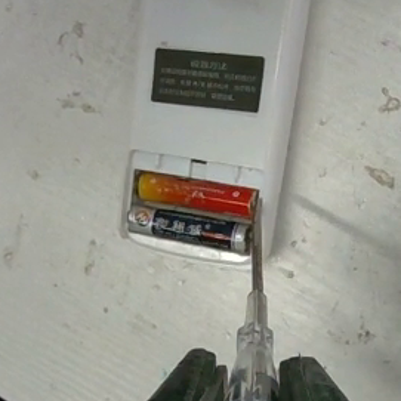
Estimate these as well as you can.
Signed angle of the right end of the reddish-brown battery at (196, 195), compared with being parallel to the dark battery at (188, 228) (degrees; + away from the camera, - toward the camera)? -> -3
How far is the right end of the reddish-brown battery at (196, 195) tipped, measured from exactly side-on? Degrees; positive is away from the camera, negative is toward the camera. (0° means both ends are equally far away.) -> -19
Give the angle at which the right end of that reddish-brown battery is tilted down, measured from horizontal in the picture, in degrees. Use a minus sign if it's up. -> 9
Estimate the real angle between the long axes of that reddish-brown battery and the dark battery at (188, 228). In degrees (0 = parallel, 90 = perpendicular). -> 3 degrees
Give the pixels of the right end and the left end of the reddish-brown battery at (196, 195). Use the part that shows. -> (255, 204) and (137, 185)
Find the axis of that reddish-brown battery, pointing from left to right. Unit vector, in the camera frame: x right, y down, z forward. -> x=0.94, y=0.15, z=-0.32
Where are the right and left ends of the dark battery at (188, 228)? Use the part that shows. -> (248, 239) and (127, 217)
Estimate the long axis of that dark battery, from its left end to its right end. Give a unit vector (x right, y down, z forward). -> x=0.95, y=0.16, z=-0.27
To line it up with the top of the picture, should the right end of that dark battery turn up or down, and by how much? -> Turn it 10 degrees up
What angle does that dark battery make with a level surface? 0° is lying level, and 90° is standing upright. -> 5 degrees
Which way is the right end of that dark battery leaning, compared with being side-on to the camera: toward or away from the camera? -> Toward
